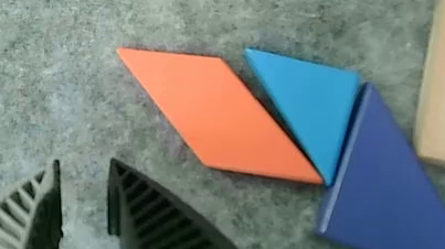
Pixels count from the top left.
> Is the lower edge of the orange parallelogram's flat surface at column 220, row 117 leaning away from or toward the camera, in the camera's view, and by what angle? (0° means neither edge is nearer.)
Toward by 4 degrees.
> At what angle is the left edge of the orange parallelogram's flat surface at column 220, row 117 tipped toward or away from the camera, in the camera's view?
Away by 1 degree.
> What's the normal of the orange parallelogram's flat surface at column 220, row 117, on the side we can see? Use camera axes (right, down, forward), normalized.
[-0.01, -0.05, -1.00]
